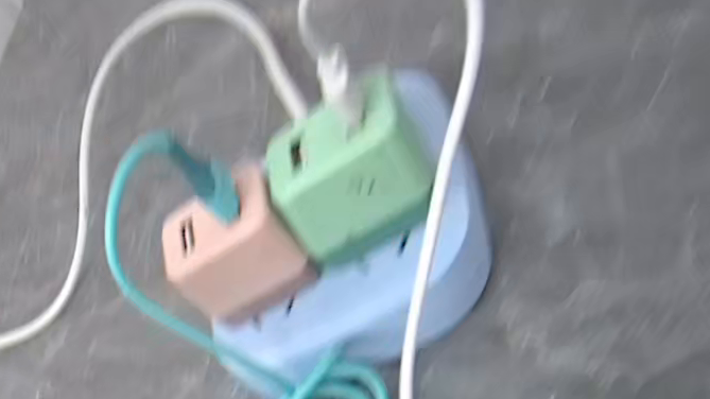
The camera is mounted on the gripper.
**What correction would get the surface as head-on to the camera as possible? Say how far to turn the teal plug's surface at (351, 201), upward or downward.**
Turn it up by 43 degrees

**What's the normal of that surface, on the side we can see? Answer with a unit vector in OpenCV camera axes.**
(0.16, 0.67, -0.73)

